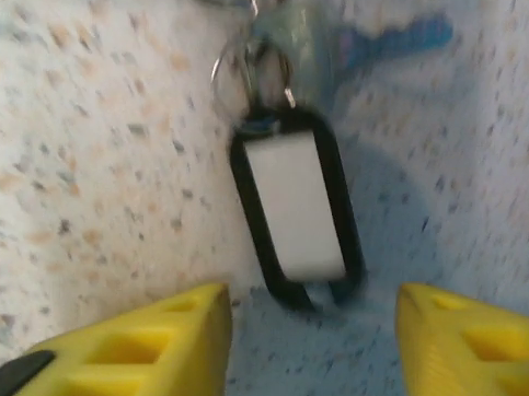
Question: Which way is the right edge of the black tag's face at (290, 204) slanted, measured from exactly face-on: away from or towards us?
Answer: Away.

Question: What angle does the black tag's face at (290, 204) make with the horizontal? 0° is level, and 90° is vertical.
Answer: 13°.

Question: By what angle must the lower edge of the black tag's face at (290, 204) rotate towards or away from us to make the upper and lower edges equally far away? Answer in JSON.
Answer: {"turn": "towards", "degrees": 27}

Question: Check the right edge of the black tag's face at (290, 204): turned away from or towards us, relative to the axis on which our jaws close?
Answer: Away.

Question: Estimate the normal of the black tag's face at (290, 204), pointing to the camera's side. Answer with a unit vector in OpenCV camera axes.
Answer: [0.13, 0.44, -0.89]

